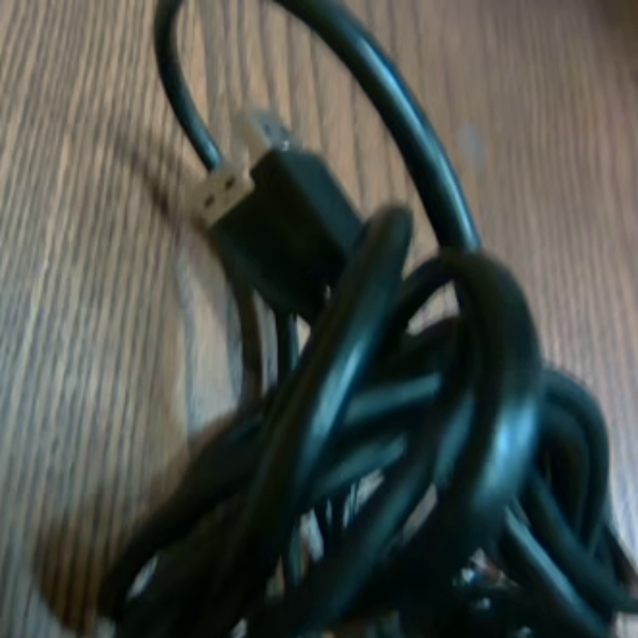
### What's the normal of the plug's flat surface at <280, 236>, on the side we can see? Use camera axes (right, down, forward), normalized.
(-0.55, 0.34, -0.76)

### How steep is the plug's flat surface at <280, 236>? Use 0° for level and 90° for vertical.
78°

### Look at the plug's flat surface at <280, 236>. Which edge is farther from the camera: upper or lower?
Lower

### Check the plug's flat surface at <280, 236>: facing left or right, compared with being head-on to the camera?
Left

